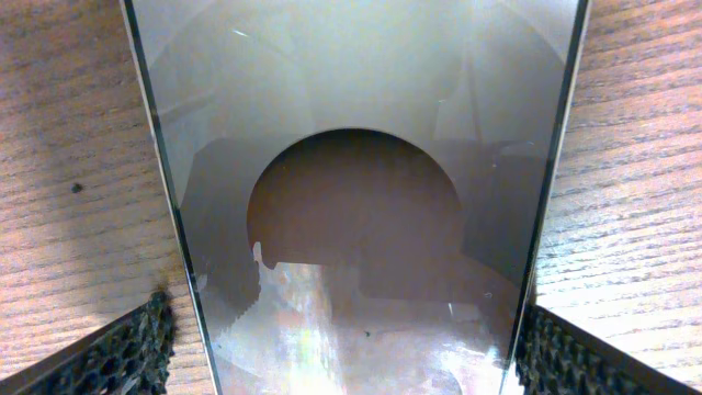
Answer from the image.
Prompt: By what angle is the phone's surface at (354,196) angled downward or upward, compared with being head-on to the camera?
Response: 21° downward

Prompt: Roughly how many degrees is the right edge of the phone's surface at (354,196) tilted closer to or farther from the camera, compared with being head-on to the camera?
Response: 1° closer to the camera

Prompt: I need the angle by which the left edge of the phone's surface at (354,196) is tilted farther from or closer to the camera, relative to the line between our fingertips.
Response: 1° farther from the camera

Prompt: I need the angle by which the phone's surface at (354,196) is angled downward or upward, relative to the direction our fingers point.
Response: 5° upward

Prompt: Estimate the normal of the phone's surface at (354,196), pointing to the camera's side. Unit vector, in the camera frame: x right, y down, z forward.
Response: x=-0.03, y=0.36, z=-0.93

